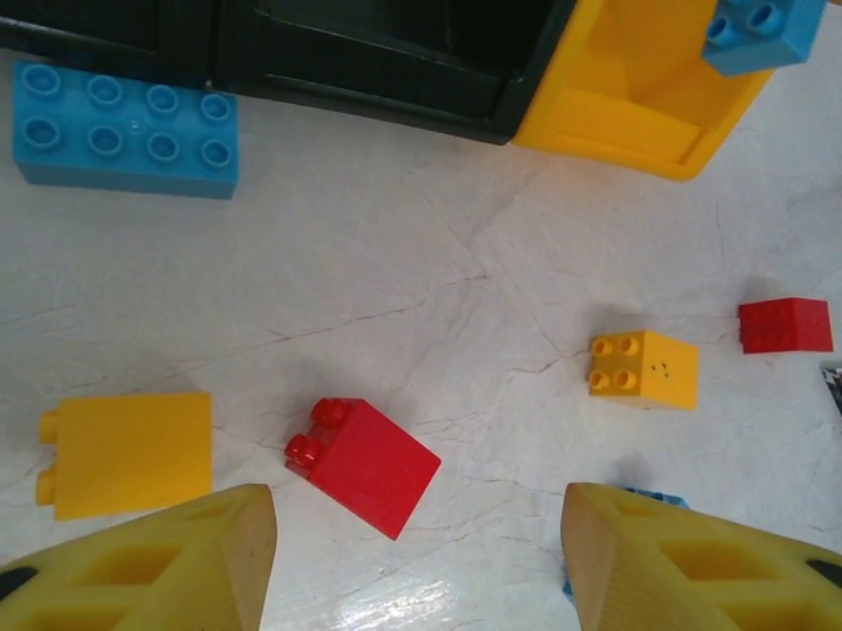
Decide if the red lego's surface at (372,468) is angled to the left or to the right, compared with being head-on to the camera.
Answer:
to the right
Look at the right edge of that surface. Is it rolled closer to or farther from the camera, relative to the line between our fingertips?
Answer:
farther from the camera
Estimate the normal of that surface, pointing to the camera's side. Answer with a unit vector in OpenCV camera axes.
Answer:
(0.45, -0.14, -0.88)
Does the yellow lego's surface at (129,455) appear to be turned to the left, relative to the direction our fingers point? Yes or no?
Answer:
no
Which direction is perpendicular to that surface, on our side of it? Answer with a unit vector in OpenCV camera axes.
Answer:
(0.45, -0.14, -0.88)
